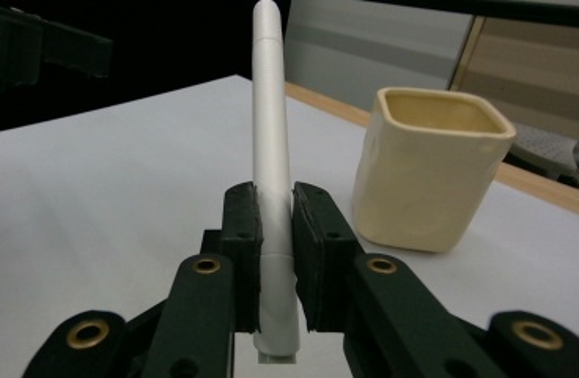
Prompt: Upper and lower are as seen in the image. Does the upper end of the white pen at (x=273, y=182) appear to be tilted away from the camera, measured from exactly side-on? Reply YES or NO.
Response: YES

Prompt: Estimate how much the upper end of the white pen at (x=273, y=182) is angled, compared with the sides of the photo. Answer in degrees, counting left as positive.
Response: 3

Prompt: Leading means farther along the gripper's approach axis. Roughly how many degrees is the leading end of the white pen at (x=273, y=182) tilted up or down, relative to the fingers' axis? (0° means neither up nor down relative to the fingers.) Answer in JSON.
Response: {"direction": "up", "degrees": 47}

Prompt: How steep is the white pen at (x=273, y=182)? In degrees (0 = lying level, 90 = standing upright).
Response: 29°

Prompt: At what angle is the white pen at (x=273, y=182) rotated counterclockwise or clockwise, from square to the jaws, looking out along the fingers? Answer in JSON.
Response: {"direction": "counterclockwise", "degrees": 1}

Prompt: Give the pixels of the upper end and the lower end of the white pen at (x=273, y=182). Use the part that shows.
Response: (x=263, y=0) and (x=282, y=361)

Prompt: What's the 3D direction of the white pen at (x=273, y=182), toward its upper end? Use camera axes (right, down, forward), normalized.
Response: x=-0.07, y=-0.90, z=0.43

